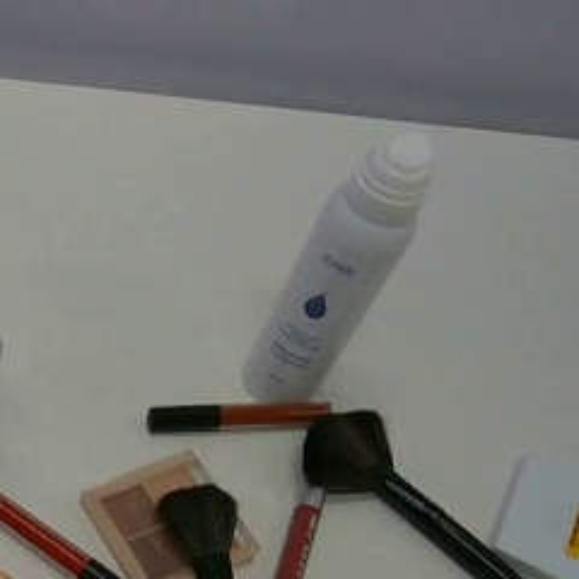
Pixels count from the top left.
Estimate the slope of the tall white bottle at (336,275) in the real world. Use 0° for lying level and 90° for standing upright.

87 deg.

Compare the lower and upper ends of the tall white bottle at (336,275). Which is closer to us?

Upper.

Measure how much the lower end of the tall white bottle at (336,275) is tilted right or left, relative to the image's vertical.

29 deg left.

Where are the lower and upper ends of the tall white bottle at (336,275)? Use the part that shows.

(265,402) and (416,133)

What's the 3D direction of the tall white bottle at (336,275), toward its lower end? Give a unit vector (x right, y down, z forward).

(-0.35, 0.72, 0.60)

